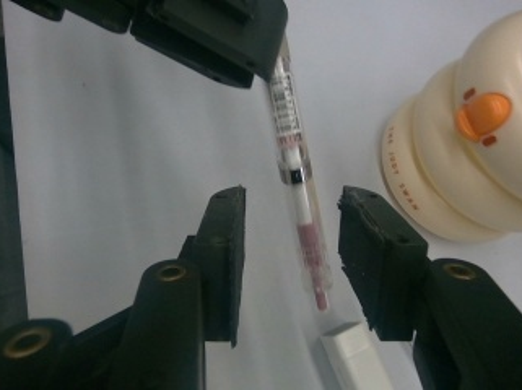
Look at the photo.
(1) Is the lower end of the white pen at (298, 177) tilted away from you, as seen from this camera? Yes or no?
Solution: yes
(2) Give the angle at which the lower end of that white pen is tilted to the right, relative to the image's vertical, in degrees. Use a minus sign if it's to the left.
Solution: 11
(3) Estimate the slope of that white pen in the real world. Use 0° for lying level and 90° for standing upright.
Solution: 26°
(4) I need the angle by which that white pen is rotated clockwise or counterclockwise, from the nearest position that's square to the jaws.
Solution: CCW by 13°
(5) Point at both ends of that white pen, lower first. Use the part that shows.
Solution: (325, 310) and (271, 41)
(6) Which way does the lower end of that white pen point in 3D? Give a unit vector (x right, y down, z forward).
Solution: x=0.21, y=0.95, z=0.21
